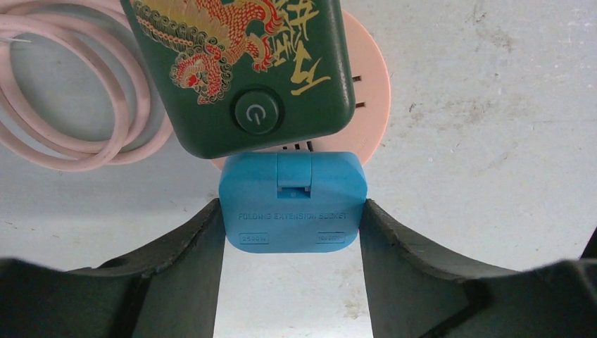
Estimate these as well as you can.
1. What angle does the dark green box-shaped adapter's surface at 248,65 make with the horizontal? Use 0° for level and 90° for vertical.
4°
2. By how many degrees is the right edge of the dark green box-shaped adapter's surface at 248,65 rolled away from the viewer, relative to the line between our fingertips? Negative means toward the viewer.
-3
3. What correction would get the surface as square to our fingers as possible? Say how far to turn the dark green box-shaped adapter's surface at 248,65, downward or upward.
Turn it down by 27°
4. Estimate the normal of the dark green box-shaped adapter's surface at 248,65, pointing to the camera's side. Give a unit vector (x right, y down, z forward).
[-0.06, 0.40, -0.91]
